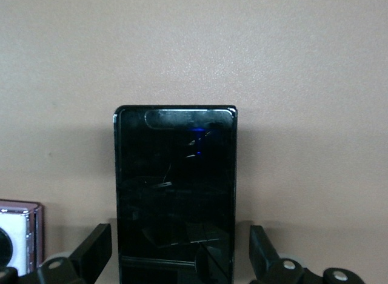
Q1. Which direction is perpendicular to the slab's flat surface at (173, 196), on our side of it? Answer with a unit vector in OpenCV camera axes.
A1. (-0.03, 0.11, -0.99)

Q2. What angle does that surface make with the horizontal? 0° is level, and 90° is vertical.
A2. 2 degrees

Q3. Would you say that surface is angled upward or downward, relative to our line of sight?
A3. downward

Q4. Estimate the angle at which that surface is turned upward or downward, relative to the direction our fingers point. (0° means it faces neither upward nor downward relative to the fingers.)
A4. downward by 1 degree

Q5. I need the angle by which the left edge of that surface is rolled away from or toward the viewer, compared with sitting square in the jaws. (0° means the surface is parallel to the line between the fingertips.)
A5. away from the viewer by 1 degree

